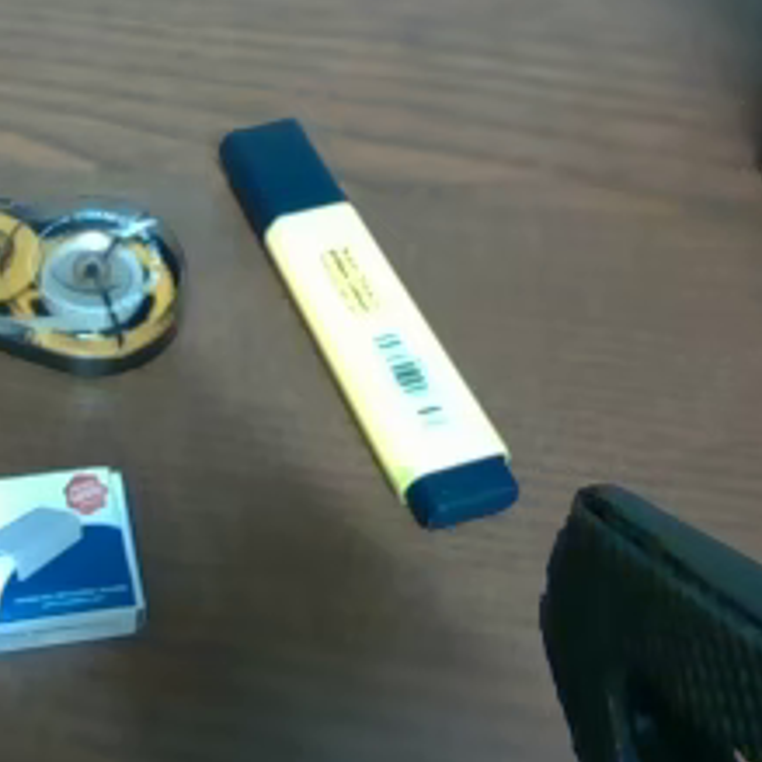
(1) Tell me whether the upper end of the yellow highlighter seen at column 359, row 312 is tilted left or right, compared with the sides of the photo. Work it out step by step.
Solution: Ends: upper column 254, row 119; lower column 473, row 523
Result: Left.
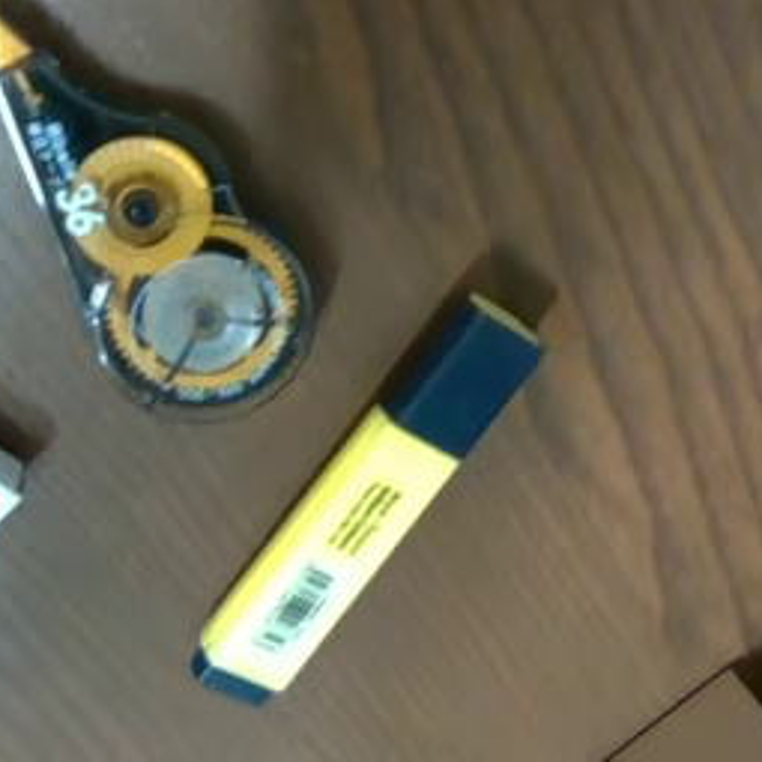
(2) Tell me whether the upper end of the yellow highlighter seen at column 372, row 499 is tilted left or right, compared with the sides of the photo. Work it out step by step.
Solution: Ends: upper column 515, row 319; lower column 215, row 695
Result: Right.
